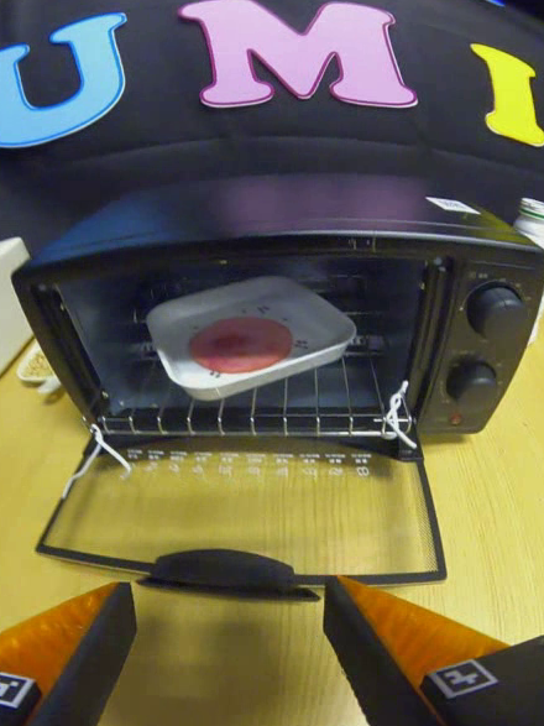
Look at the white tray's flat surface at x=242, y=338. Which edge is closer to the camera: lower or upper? Lower
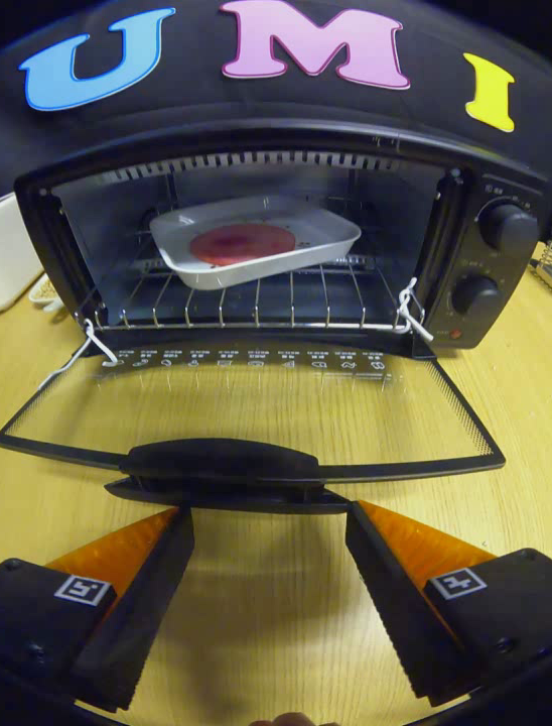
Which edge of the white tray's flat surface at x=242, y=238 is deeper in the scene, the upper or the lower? Upper
